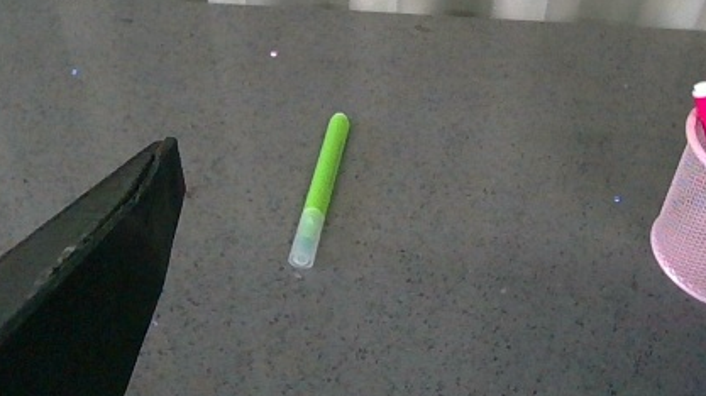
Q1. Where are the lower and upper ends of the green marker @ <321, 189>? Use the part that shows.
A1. <299, 268> and <341, 113>

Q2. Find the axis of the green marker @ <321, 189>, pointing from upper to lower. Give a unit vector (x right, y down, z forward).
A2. x=-0.16, y=0.74, z=-0.65

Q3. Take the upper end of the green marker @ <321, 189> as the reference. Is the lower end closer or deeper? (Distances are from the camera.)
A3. Closer.

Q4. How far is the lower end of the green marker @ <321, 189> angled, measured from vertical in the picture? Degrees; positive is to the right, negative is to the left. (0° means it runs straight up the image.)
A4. -15

